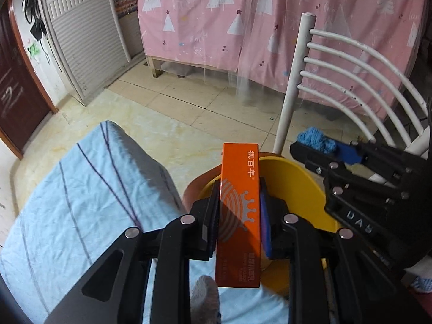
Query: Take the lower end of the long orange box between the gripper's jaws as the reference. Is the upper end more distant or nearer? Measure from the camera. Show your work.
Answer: Ends: upper (240, 143); lower (236, 287)
Axis, lower to upper (right, down, forward): [0.09, -0.88, 0.47]
Result: more distant
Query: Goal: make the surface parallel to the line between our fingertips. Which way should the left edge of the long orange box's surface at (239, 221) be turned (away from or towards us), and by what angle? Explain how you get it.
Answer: Normal (right, down, forward): [-0.10, -0.48, -0.87]
Line between the fingertips: [0.99, 0.01, -0.11]
Result: 0 degrees
